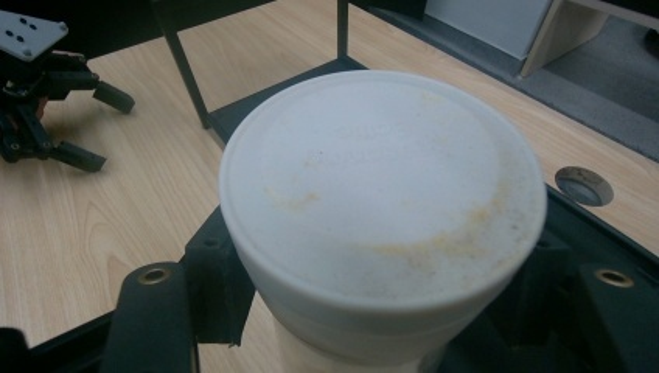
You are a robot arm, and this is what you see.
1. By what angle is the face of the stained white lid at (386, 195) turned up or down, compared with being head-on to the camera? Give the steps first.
Normal (right, down, forward): (-0.01, -0.62, -0.78)
Result: Up by 38 degrees
